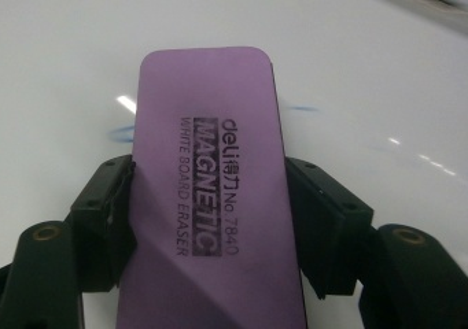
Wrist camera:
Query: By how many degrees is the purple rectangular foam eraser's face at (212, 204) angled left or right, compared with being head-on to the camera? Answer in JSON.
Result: {"direction": "right", "degrees": 2}
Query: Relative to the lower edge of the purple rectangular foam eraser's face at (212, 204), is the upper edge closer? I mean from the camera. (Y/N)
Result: N
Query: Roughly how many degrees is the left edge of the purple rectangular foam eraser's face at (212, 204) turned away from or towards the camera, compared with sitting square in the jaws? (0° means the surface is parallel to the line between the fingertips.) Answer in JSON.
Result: {"direction": "away", "degrees": 5}
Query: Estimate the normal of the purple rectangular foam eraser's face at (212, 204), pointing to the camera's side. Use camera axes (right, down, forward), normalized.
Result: x=0.09, y=-0.33, z=-0.94
